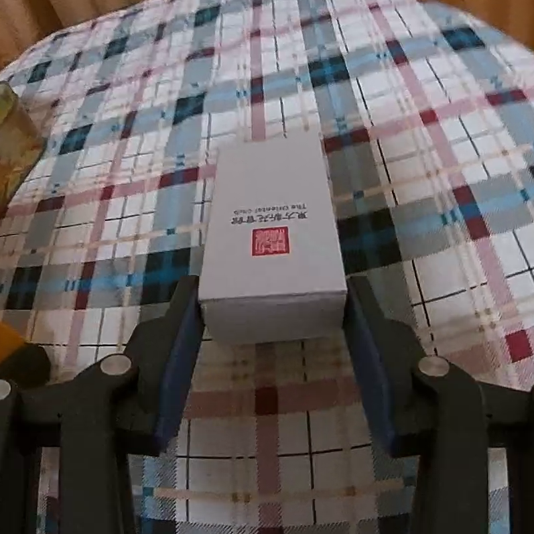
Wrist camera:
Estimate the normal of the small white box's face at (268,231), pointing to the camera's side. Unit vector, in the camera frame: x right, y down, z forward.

(-0.14, -0.64, -0.75)

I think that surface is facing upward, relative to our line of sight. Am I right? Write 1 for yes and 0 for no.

1

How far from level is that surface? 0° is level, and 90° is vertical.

14°

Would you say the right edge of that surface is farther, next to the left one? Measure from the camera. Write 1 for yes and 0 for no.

0

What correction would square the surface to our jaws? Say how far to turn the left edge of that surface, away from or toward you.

turn it toward me by 8°

